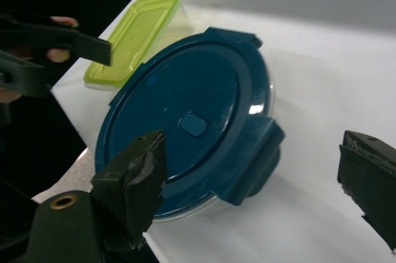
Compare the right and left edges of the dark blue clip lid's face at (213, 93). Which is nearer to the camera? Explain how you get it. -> Normal (right, down, forward): (-0.55, -0.44, -0.71)
Result: The right edge.
